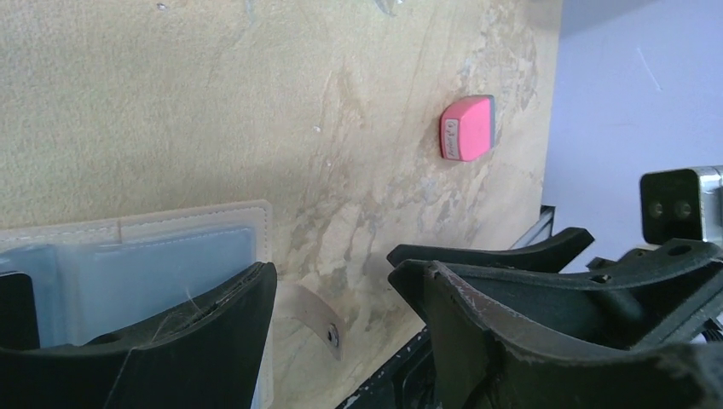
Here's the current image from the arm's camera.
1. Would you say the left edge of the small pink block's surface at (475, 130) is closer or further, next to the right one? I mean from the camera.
Closer
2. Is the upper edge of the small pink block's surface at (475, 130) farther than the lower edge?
Nope
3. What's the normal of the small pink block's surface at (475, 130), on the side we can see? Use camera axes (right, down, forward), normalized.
x=0.66, y=0.22, z=-0.72
